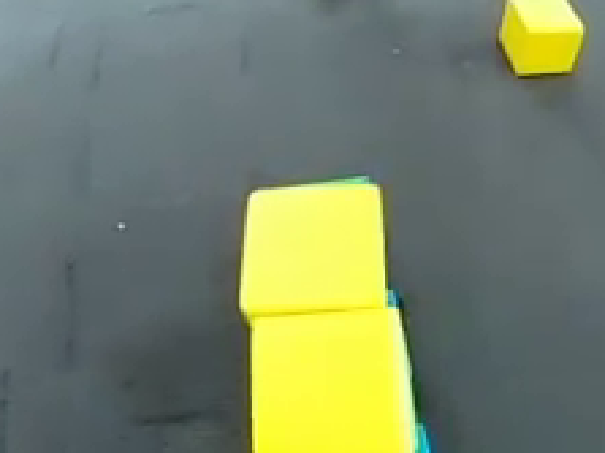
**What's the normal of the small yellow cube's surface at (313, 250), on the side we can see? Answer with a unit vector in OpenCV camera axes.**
(-0.12, -0.52, -0.85)

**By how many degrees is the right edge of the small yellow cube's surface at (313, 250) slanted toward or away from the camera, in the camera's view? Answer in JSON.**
{"direction": "toward", "degrees": 7}

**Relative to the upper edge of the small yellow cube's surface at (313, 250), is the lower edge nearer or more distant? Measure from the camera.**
nearer

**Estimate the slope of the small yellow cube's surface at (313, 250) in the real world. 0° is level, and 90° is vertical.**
1°

